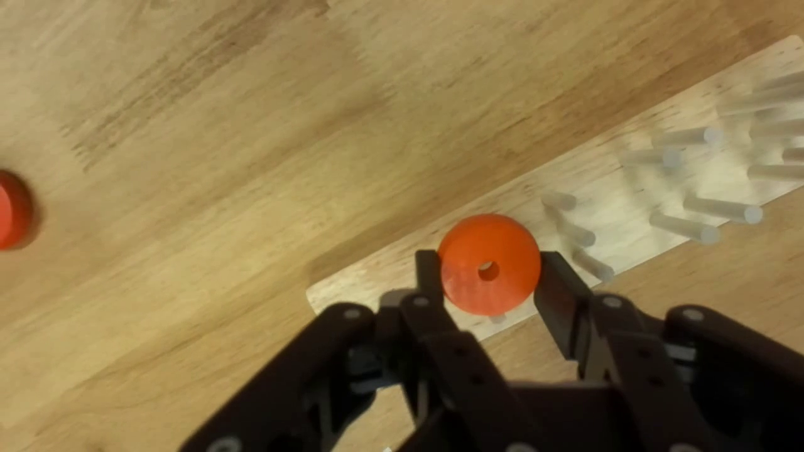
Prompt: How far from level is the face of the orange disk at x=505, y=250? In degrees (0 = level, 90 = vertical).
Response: 5 deg

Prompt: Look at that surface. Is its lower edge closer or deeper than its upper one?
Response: deeper

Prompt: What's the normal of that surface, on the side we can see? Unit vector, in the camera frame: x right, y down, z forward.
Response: x=-0.01, y=0.18, z=-0.98

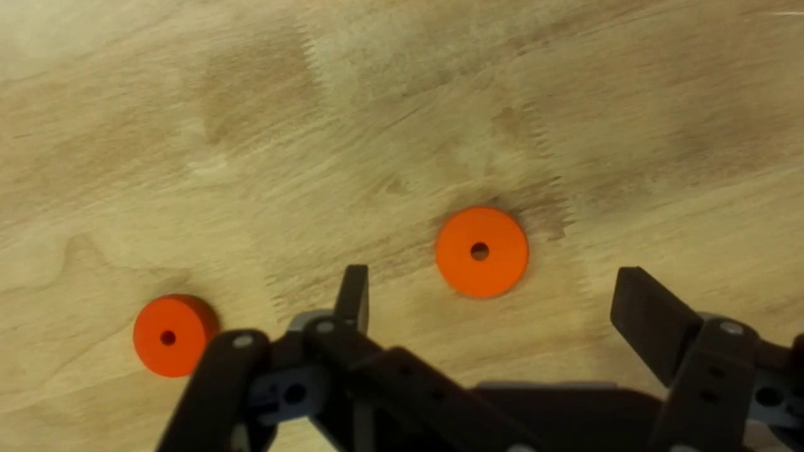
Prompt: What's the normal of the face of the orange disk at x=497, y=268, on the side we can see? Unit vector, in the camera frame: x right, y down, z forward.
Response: x=-0.16, y=0.05, z=-0.98

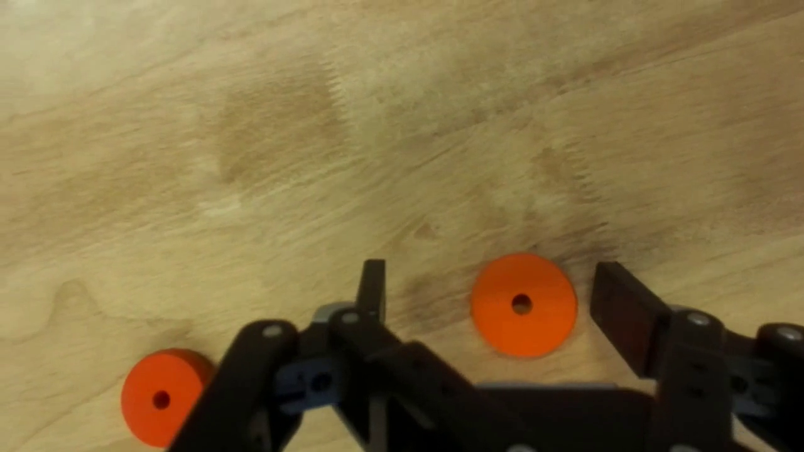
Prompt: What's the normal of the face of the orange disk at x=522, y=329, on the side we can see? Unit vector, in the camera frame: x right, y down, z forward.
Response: x=-0.17, y=-0.07, z=-0.98

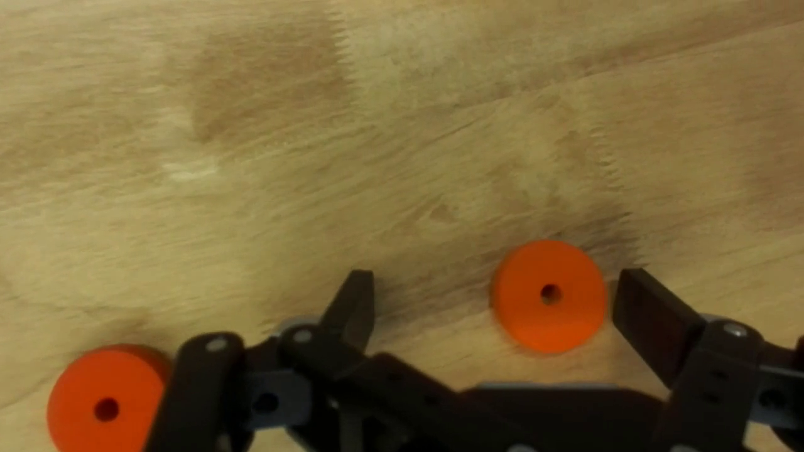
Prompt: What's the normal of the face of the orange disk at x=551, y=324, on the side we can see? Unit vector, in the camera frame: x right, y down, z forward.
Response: x=0.03, y=-0.10, z=-1.00

